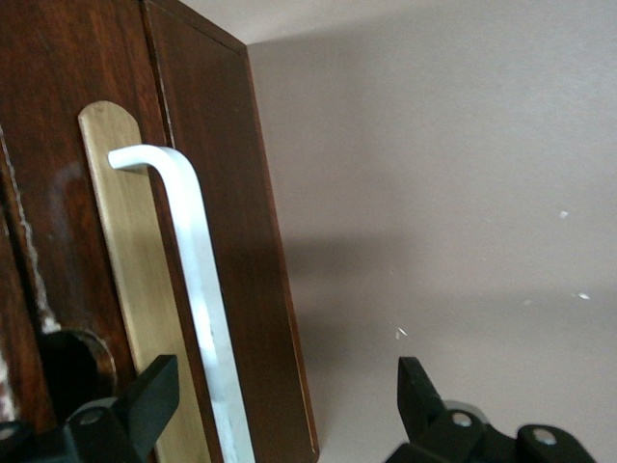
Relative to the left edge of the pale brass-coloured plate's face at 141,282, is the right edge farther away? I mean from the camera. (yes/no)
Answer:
yes
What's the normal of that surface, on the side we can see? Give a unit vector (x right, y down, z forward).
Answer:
(0.92, -0.13, -0.38)
